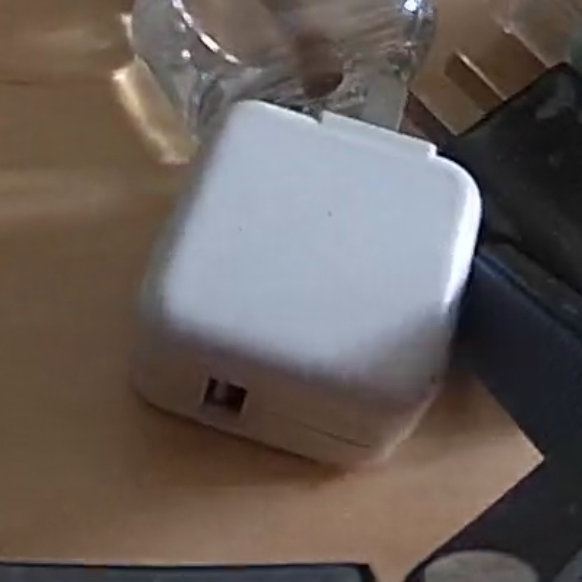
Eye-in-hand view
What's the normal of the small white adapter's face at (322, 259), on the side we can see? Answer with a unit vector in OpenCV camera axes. x=0.07, y=-0.41, z=-0.91
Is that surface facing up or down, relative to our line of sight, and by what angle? 26° up
